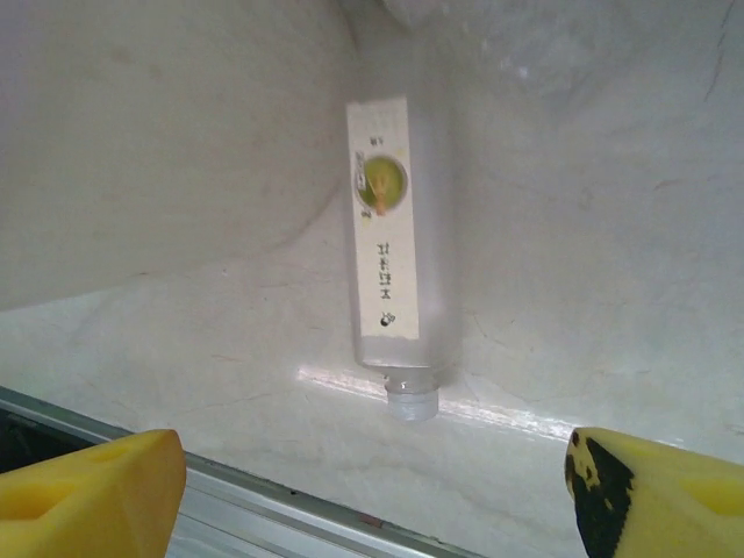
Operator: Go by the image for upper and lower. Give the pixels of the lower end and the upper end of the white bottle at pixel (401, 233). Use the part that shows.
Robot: (402, 420) and (398, 33)
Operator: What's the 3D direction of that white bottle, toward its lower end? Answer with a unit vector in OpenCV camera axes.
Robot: (0.01, 1.00, 0.07)
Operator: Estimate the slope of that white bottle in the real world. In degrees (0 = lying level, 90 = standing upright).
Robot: 2°
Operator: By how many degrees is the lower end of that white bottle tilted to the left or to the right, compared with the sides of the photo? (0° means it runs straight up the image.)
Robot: 1° to the right
